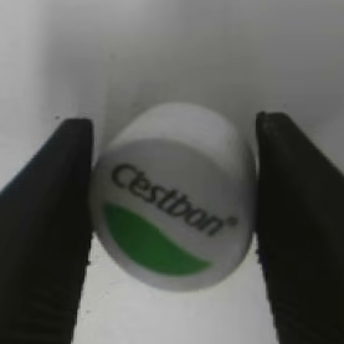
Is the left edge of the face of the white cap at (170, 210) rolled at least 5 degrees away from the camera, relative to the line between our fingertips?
yes
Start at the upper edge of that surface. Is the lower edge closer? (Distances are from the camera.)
no
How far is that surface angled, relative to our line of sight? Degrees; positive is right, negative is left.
-16
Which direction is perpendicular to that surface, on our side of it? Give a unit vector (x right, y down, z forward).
[-0.24, 0.37, -0.89]
